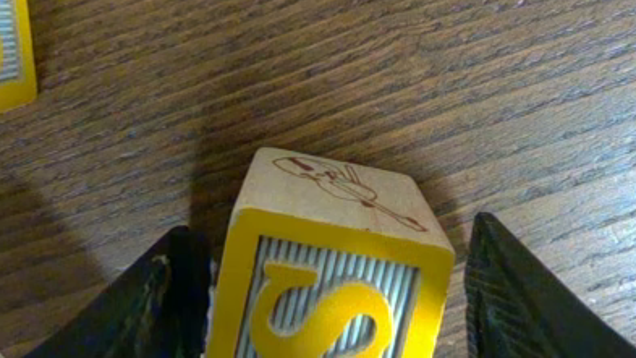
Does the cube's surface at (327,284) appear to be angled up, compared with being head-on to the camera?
nope
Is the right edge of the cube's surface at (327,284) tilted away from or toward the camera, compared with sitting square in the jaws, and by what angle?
1° toward
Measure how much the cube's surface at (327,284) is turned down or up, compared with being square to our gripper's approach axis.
20° up
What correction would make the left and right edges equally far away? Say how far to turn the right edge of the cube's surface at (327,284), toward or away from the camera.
0°
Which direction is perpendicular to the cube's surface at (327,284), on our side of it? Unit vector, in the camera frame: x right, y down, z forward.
[-0.01, 0.31, -0.95]
